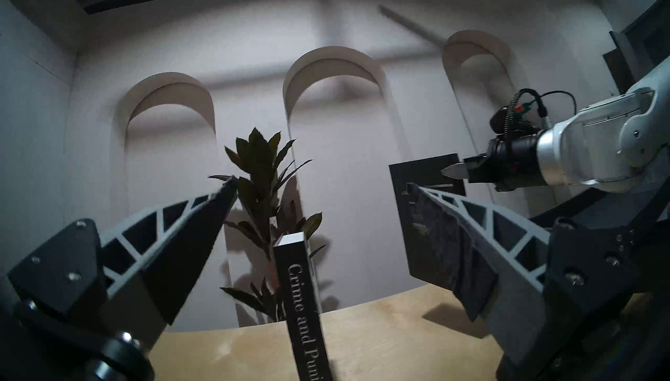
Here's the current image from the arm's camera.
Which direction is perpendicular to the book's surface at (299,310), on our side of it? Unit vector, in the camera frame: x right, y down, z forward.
x=0.15, y=-0.08, z=-0.99
